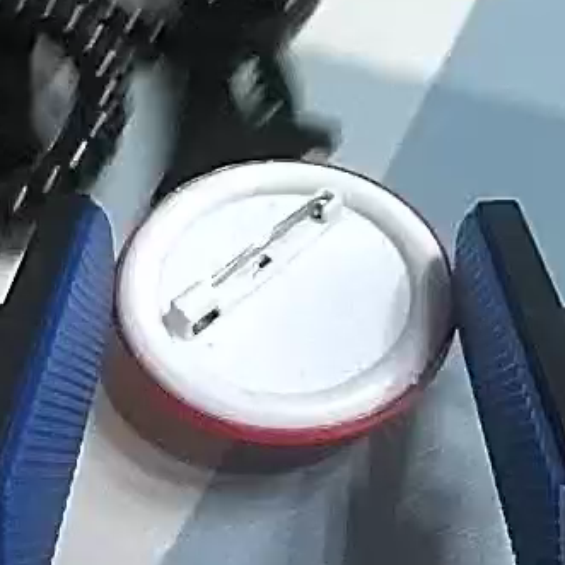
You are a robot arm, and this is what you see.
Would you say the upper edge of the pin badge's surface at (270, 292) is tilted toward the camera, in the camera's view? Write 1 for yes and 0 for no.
0
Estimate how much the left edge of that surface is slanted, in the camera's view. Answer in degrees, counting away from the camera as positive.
-5
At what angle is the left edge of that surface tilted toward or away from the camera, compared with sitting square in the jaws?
5 deg toward.
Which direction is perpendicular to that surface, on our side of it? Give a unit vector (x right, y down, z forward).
[0.08, -0.51, -0.85]
